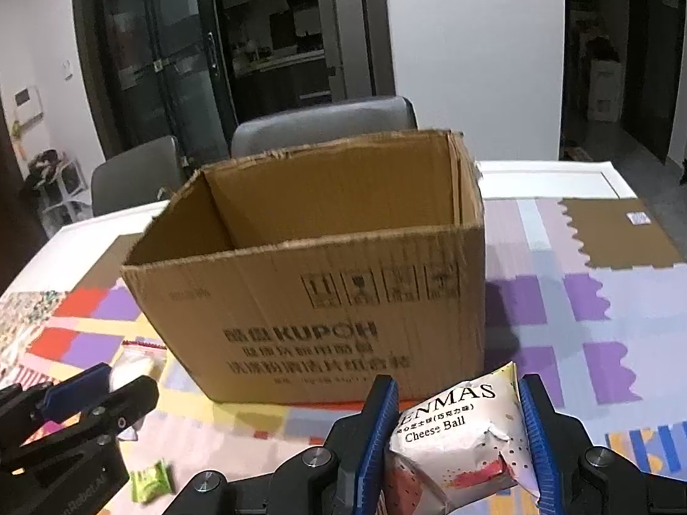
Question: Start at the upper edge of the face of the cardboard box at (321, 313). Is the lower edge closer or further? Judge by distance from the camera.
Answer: Further.

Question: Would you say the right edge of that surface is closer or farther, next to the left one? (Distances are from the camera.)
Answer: Closer.

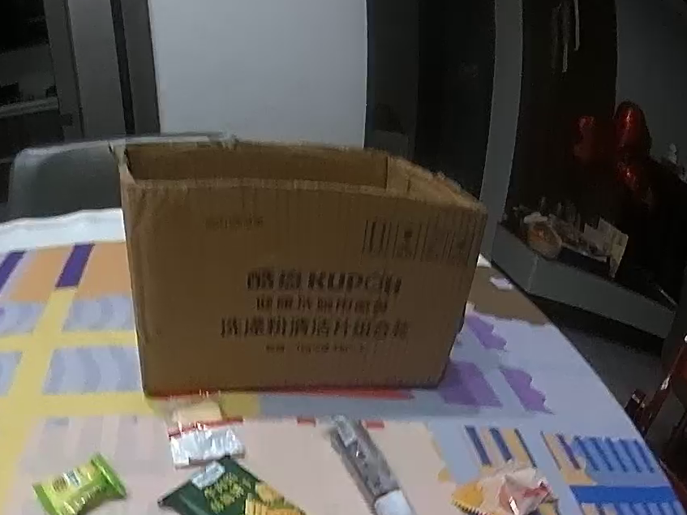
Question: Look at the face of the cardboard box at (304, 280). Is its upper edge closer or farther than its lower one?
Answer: Closer.

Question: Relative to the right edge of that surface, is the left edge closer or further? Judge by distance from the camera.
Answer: Closer.

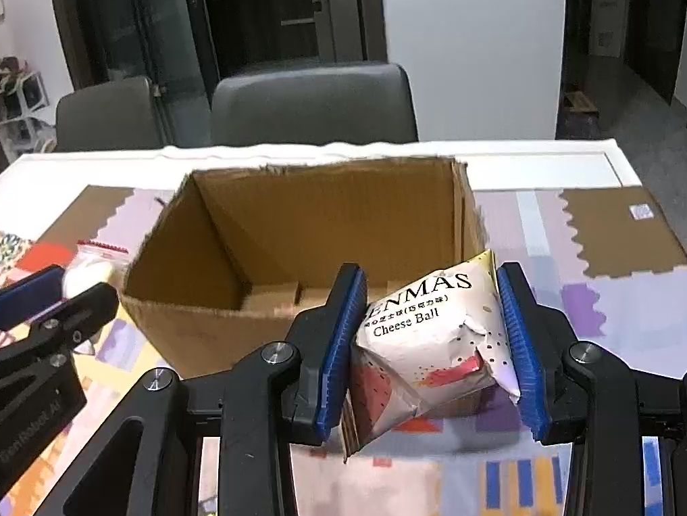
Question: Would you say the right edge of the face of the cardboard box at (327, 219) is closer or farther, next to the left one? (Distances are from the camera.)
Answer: Closer.

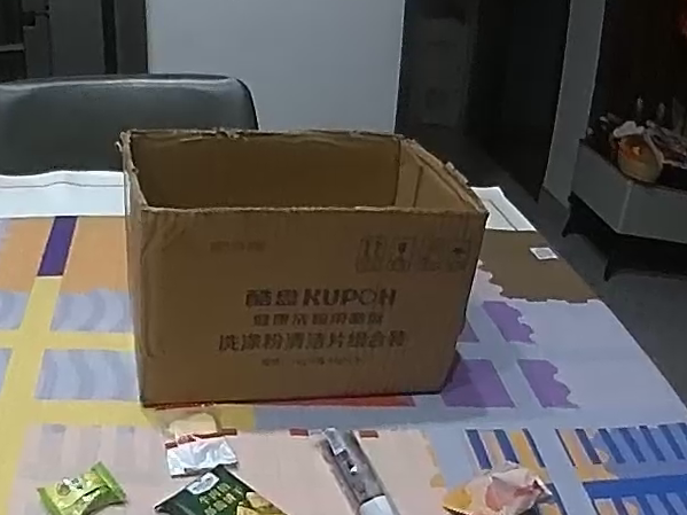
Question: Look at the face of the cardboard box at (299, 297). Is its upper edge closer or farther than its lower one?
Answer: Closer.

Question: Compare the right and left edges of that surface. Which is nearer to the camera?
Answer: The left edge.

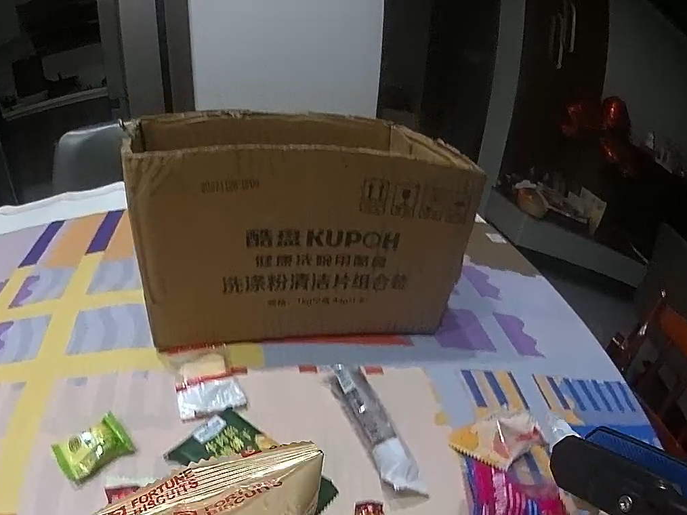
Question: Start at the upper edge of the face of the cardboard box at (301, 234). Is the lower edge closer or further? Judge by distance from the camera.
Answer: Further.

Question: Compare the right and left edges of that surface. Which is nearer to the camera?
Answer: The left edge.

